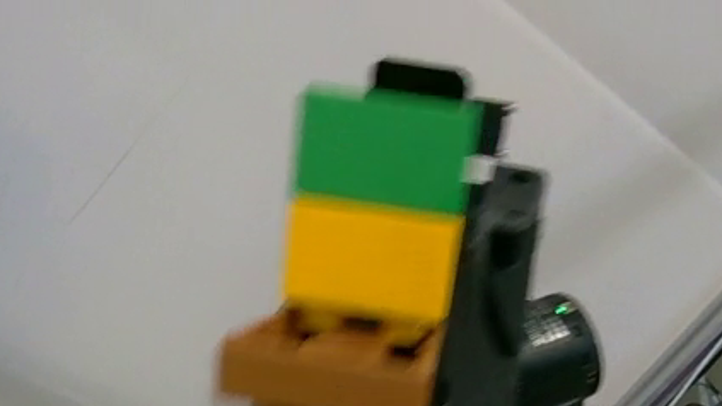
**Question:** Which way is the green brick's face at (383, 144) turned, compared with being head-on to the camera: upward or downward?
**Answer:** up

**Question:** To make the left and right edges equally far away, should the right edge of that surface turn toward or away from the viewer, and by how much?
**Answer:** turn it 7° away from the viewer

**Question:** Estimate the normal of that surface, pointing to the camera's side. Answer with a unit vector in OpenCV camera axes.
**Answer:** [-0.15, -0.15, -0.98]

